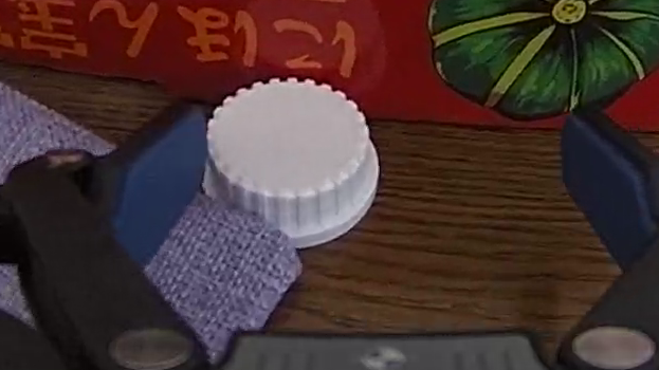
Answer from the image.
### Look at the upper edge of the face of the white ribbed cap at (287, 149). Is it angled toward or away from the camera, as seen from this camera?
away

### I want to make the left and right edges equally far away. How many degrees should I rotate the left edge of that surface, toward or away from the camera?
turn it 3° toward the camera

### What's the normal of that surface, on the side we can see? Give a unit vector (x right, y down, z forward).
(0.00, -0.61, -0.79)

